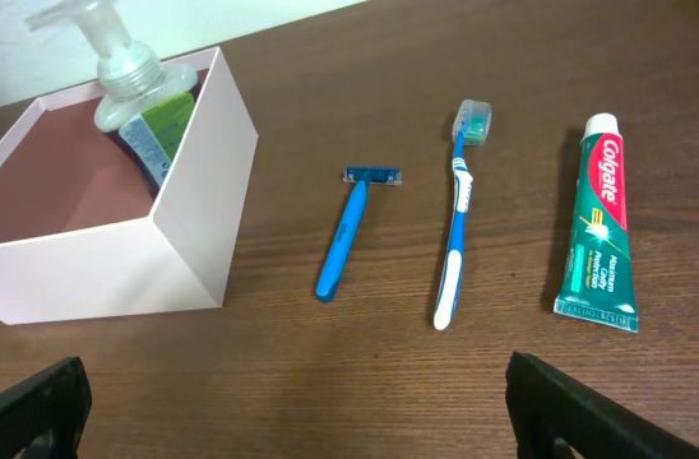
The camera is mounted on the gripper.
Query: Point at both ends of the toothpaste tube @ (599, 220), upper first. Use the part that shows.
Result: (603, 113) and (594, 326)
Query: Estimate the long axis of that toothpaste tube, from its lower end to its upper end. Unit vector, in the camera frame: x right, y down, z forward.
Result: (0.30, -0.82, 0.48)
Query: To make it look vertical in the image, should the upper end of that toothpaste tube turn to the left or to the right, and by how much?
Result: Turn it 2° left
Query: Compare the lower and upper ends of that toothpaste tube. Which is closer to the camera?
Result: Lower
